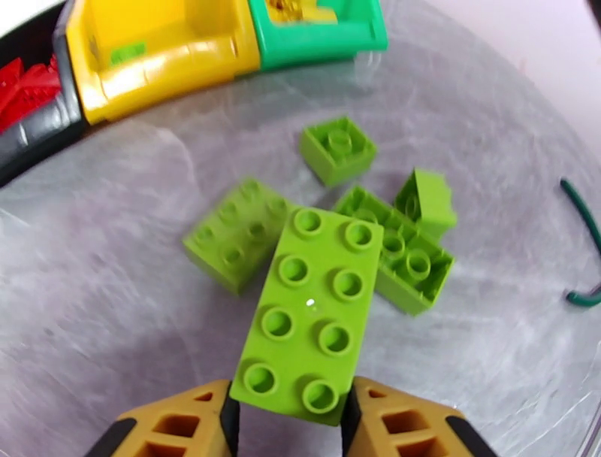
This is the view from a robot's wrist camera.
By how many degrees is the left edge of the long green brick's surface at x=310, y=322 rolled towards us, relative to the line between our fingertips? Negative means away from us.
-3
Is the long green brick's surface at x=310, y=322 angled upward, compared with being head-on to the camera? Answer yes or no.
yes
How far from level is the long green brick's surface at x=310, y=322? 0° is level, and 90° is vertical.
9 degrees
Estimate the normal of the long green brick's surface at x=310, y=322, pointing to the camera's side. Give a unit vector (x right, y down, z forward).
[-0.01, -0.45, -0.90]
